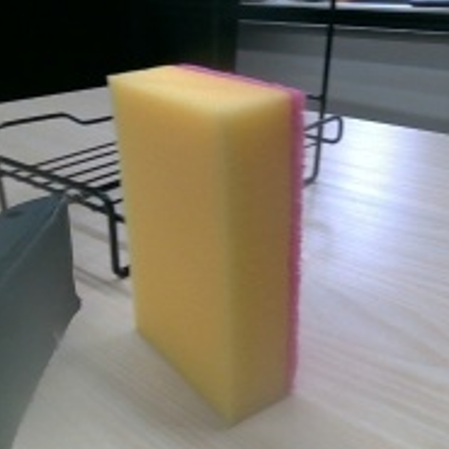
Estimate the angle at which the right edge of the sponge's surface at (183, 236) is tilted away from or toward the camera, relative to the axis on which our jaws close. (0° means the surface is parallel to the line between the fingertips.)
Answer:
toward by 52°
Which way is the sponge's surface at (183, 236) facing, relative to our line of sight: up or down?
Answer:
down
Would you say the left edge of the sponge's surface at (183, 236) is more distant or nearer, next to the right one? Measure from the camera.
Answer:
more distant
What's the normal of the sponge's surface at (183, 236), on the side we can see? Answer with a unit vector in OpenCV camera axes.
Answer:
x=-0.80, y=0.28, z=-0.54
